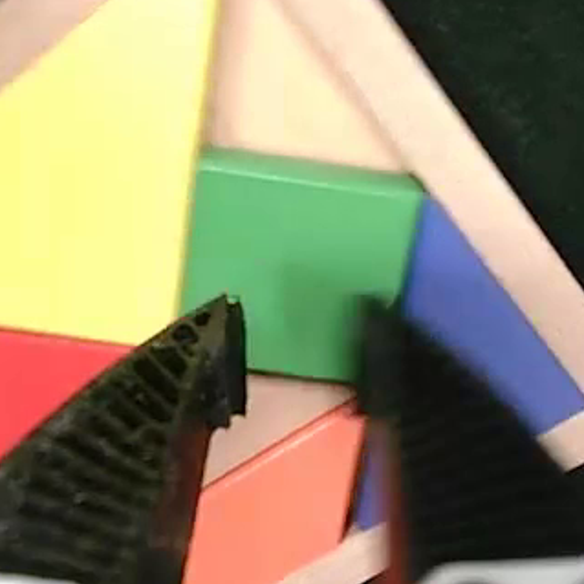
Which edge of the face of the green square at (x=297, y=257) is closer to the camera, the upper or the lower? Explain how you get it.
Normal (right, down, forward): (-0.08, 0.46, -0.88)
Result: the upper edge

